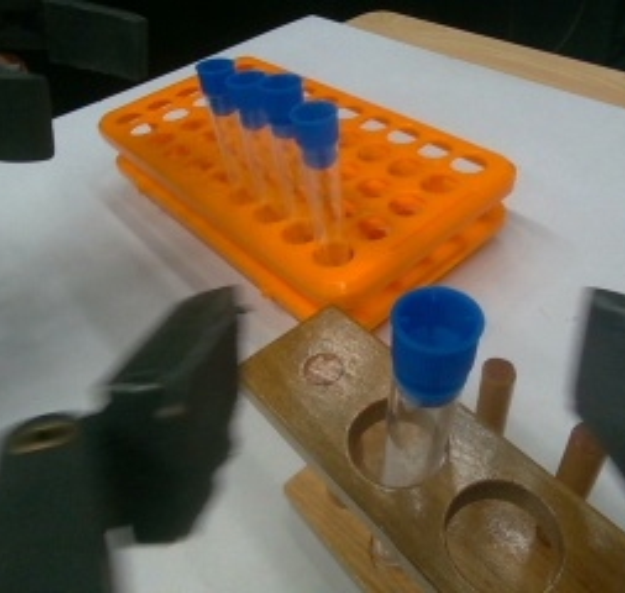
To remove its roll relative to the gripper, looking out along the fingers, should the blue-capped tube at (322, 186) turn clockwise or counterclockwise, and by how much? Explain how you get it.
Ends: lower (333, 266); upper (312, 101)
Axis, upper to lower (right, down, forward): x=0.12, y=0.65, z=0.75
Fingers: x=0.07, y=-0.31, z=0.95
Result: turn it clockwise by 4°
